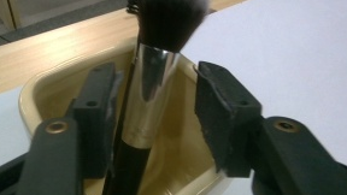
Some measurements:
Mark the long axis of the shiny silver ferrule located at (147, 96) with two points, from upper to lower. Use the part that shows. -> (158, 48) and (135, 147)
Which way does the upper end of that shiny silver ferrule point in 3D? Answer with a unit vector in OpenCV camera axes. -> (0.24, -0.93, -0.28)
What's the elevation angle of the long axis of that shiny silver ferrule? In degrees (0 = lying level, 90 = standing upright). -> 59 deg
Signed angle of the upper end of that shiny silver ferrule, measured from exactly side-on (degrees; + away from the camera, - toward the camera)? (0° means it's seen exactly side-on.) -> -18
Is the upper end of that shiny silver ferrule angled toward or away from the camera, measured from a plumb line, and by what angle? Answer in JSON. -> {"direction": "away", "degrees": 31}
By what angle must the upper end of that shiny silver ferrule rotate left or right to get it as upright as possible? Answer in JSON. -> {"turn": "left", "degrees": 3}
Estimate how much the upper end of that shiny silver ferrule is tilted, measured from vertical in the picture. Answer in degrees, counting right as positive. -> 13
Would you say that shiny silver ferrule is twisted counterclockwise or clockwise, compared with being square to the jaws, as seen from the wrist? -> Clockwise
